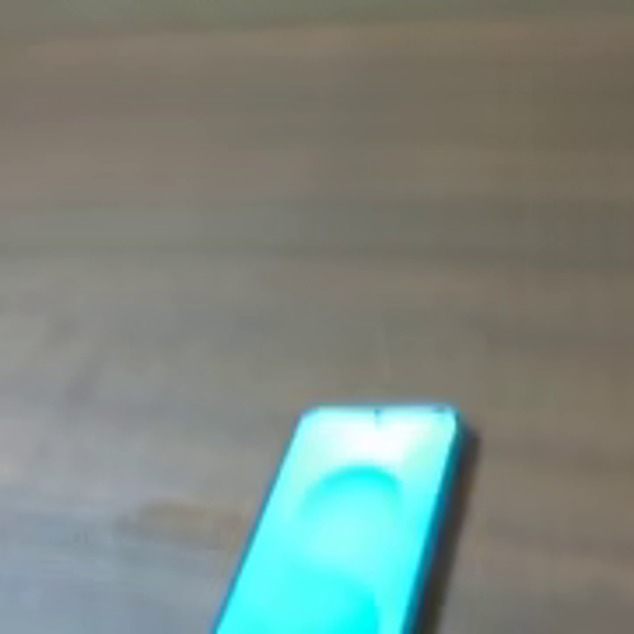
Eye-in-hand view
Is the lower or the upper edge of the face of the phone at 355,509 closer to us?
The lower edge
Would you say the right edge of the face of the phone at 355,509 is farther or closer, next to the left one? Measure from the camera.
Closer
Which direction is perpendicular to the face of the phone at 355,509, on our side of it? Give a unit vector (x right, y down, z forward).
x=-0.33, y=-0.71, z=-0.62
